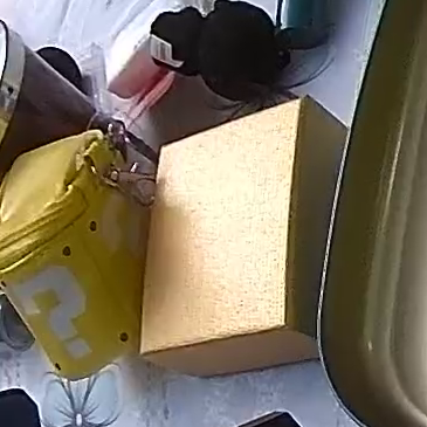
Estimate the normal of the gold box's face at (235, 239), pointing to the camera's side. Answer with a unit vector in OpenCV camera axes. [-0.69, -0.34, -0.64]
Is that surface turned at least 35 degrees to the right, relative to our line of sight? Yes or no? no
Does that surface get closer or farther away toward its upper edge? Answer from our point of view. farther away
